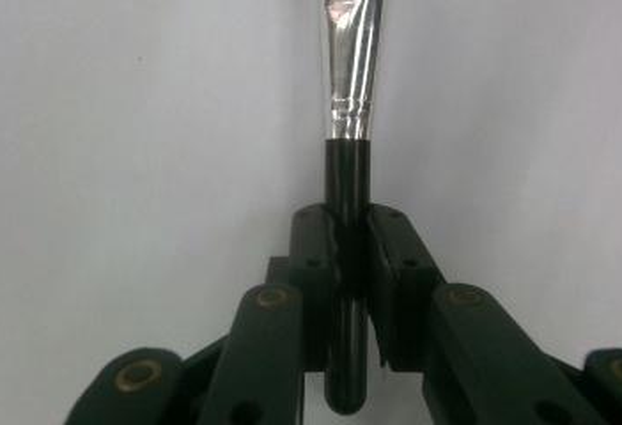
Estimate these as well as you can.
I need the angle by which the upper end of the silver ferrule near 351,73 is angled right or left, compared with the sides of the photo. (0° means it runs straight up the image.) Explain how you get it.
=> Ends: upper 353,0; lower 349,139
Result: Right by 2 deg
